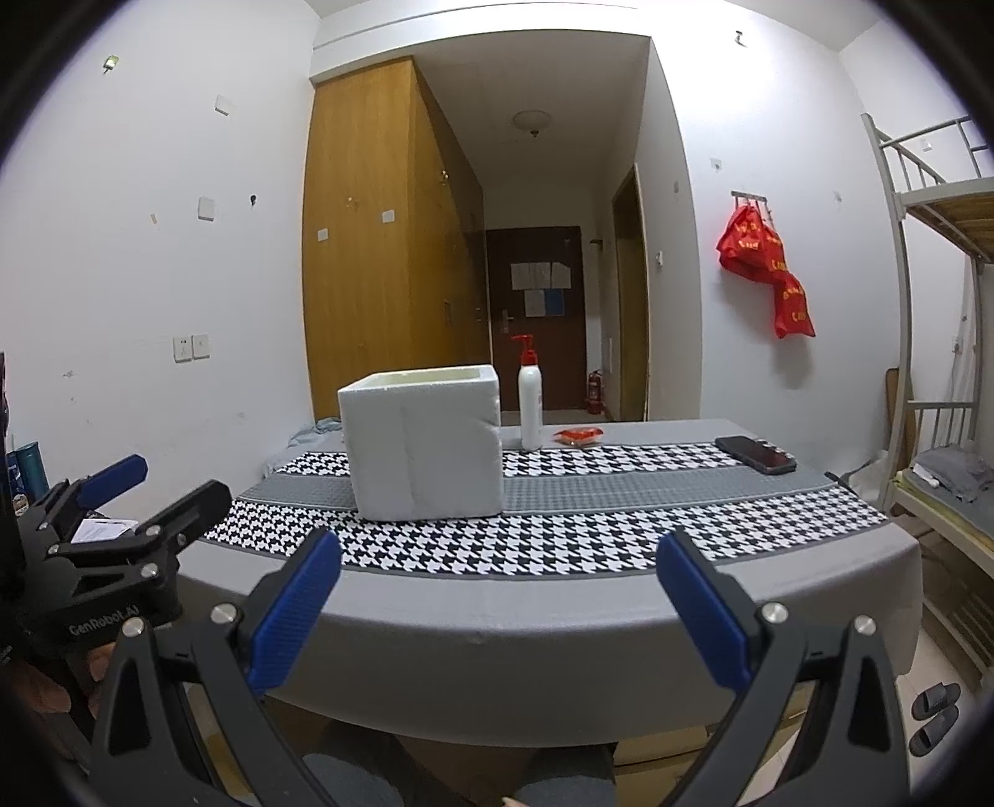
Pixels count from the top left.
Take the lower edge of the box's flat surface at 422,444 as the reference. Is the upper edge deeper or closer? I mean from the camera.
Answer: closer
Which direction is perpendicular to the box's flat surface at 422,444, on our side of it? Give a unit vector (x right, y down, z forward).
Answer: [-0.01, 0.19, -0.98]
